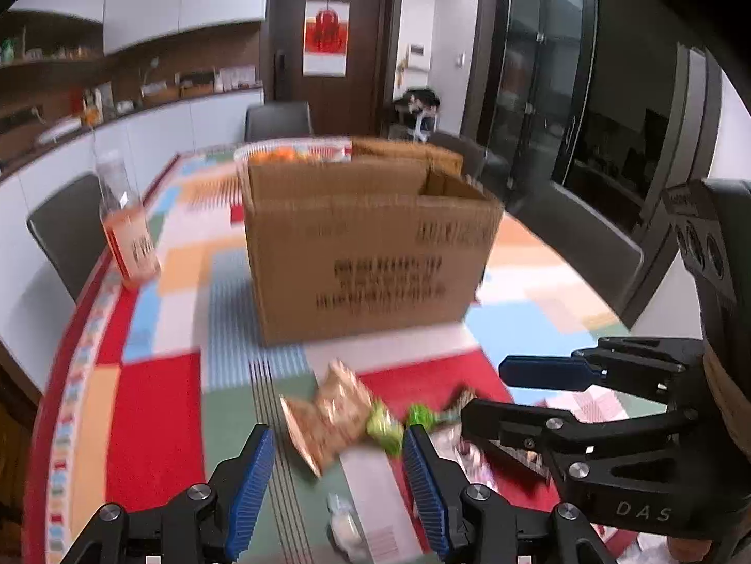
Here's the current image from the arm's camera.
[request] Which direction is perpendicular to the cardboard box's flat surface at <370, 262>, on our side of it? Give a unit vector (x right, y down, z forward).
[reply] x=0.31, y=0.58, z=-0.75
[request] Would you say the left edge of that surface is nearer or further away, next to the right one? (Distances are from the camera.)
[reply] nearer
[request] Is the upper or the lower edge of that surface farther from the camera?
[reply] the lower edge
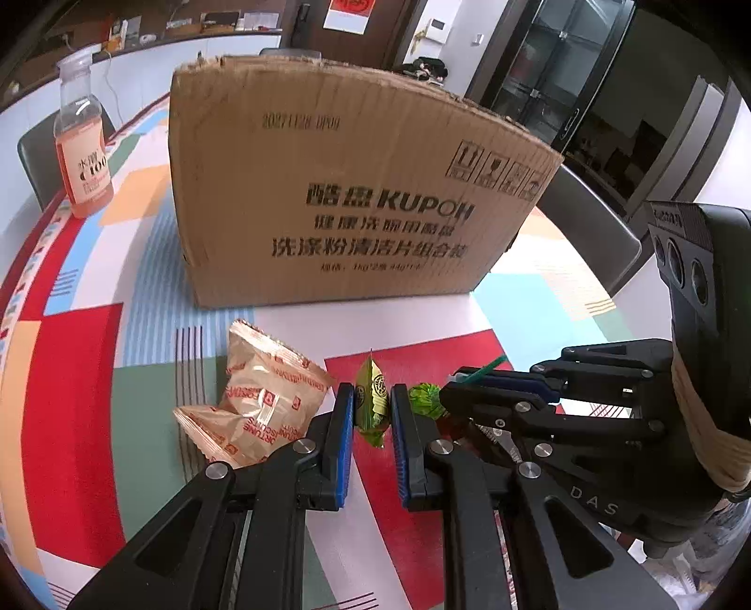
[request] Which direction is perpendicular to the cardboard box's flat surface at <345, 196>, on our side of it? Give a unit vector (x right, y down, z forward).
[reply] x=0.29, y=0.79, z=-0.55
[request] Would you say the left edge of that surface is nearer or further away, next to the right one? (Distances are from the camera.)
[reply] nearer
